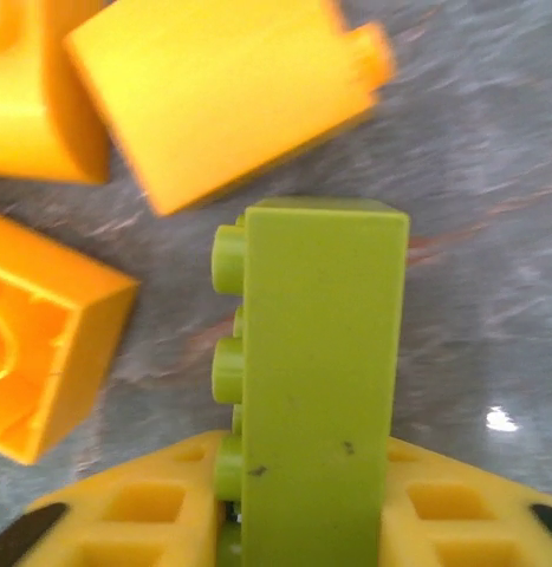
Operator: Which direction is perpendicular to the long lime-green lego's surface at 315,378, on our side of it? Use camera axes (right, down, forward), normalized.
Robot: (-0.09, 0.21, -0.97)
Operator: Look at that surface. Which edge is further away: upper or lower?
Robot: The lower edge.
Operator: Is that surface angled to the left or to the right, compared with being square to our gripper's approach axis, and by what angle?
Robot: 3 degrees to the left.
